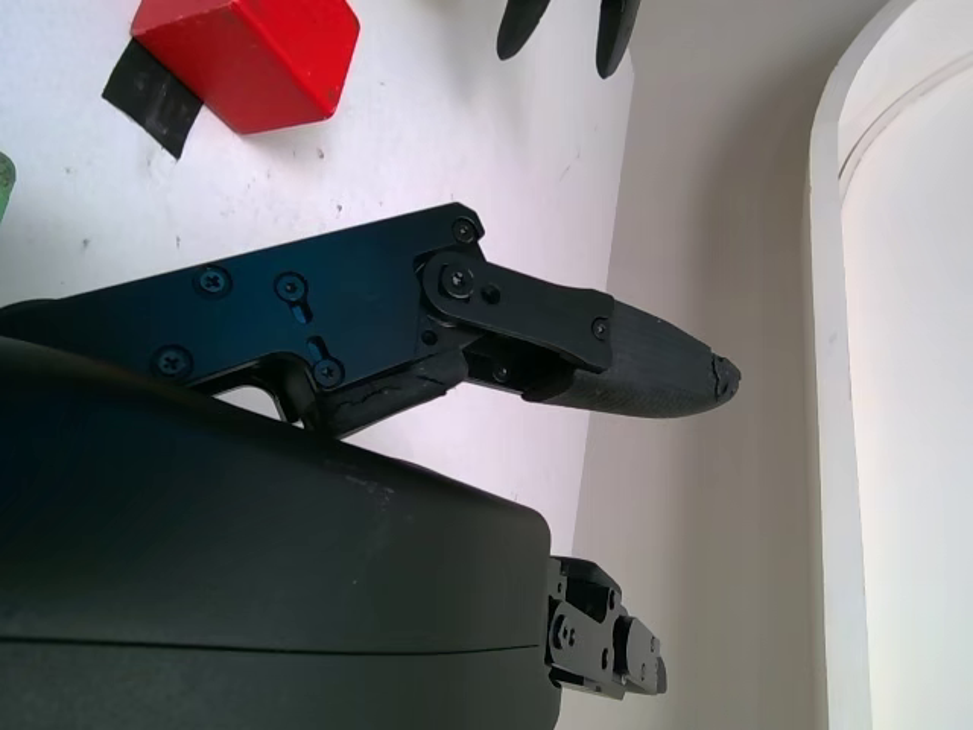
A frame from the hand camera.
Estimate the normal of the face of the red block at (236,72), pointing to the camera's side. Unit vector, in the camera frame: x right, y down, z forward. (-0.17, 0.94, -0.28)
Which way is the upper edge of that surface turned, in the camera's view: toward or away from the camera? Toward
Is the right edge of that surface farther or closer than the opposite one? Closer
